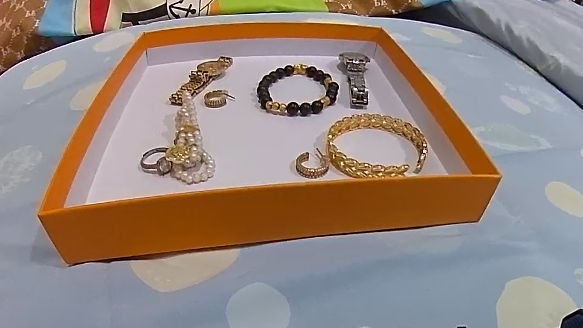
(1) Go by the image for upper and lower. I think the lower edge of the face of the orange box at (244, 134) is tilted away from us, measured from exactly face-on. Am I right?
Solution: No.
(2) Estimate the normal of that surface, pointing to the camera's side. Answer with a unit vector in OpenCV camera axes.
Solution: [0.03, -0.77, -0.64]
